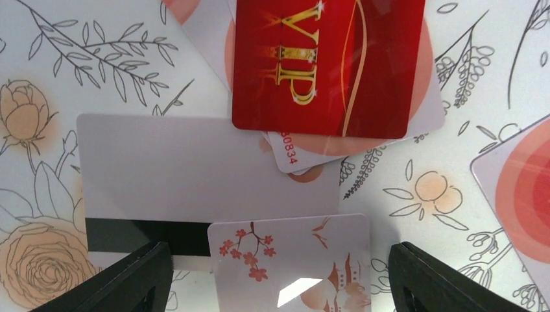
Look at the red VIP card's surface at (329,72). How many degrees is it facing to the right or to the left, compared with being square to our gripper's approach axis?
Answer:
0 degrees.
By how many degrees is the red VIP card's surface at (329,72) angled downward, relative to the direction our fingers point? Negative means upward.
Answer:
-15
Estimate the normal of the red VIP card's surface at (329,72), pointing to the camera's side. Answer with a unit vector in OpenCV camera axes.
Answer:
(-0.02, 0.18, -0.98)
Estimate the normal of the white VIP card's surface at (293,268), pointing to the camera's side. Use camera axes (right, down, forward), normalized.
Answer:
(-0.03, 0.19, -0.98)
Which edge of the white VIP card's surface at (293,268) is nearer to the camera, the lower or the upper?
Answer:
Upper.
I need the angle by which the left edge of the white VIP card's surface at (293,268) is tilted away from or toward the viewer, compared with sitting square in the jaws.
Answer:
Away by 1 degree.
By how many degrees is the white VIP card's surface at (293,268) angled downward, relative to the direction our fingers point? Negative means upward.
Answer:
-14
